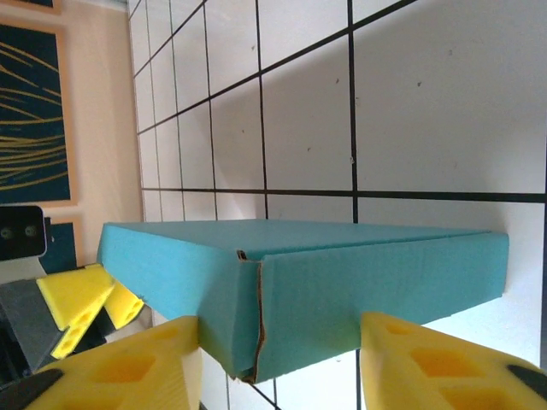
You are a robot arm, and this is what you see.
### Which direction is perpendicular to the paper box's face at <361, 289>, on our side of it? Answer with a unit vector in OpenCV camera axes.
[0.55, 0.04, -0.83]

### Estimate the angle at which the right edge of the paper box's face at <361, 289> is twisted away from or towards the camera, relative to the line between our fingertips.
34 deg away from the camera

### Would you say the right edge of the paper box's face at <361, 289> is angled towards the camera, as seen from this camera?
nope

